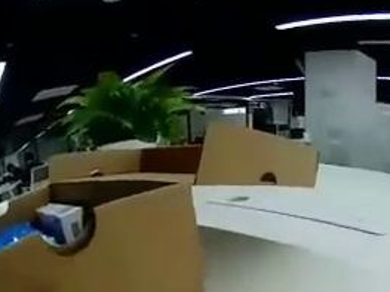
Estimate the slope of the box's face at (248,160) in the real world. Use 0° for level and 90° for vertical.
86 degrees.

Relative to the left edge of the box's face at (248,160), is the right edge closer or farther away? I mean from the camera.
Farther away.

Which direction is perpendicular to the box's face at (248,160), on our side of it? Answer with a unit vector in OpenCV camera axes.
x=0.67, y=0.04, z=-0.74

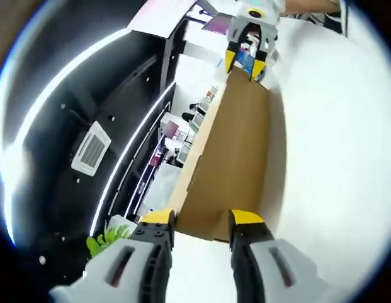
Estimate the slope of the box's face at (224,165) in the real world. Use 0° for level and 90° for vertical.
85 degrees.

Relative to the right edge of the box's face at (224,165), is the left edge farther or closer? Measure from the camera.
Closer.

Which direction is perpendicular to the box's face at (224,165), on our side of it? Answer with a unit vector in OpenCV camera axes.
x=0.35, y=-0.30, z=-0.89

